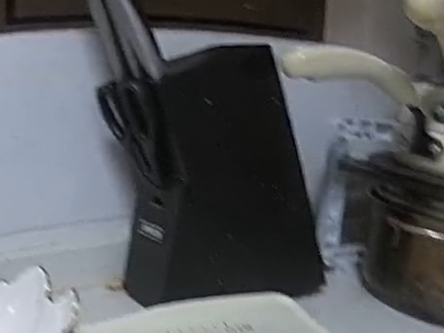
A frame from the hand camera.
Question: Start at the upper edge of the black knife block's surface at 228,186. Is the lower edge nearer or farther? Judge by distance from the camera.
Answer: farther

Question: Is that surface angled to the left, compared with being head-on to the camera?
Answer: no

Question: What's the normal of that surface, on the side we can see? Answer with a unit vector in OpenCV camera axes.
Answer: (0.48, 0.15, -0.86)

